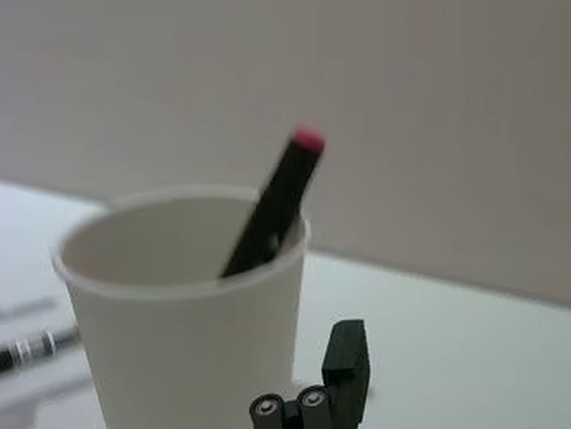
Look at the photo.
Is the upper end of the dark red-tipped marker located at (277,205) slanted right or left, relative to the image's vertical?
Right
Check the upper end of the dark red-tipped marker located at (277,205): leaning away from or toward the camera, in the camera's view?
Toward
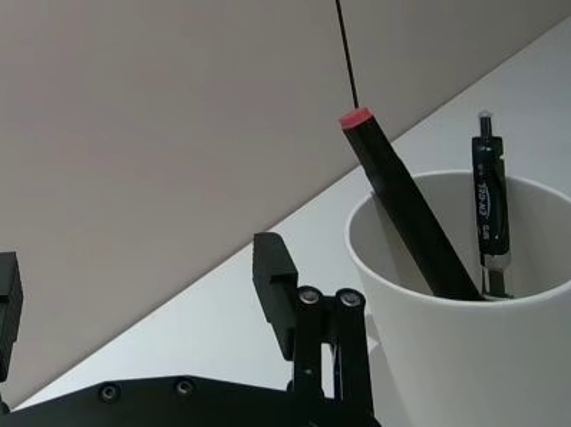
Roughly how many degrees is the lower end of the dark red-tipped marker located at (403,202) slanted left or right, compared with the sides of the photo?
30 deg right
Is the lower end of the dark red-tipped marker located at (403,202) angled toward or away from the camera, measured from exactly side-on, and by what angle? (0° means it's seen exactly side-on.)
16 deg away
